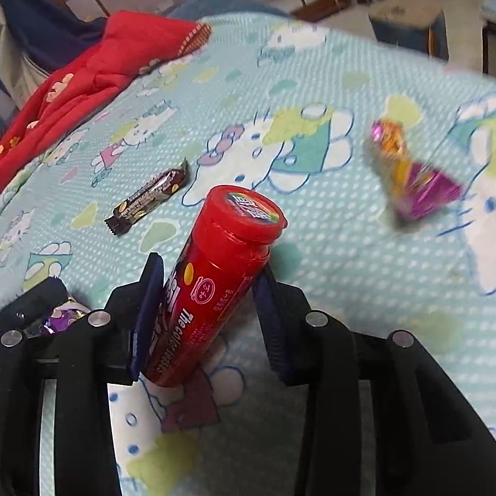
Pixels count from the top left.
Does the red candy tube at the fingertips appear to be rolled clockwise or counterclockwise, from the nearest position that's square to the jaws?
Clockwise
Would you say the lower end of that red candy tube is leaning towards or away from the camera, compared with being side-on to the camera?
Away
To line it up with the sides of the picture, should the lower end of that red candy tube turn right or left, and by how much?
Turn it 28° right
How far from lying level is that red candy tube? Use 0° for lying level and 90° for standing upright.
32°
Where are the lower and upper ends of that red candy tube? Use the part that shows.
x=154, y=386 and x=257, y=192
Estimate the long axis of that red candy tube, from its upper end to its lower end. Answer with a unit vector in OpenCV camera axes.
[-0.43, 0.82, 0.38]
